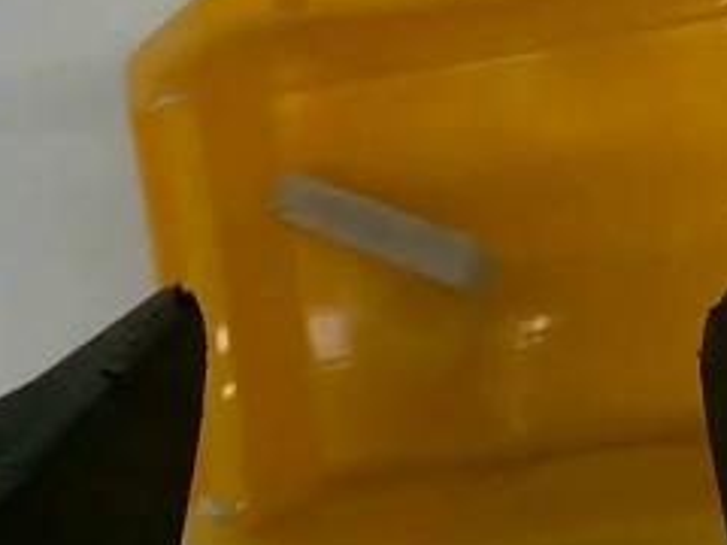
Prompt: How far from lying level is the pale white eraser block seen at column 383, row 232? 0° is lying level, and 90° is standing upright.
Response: 5°

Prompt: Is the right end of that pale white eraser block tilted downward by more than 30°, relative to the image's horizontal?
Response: no

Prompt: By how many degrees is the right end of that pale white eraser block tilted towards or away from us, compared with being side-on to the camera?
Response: towards by 6°

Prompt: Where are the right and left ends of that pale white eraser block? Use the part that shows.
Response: column 492, row 273 and column 273, row 191

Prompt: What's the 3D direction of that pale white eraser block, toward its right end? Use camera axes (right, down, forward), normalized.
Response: x=0.93, y=0.36, z=-0.11

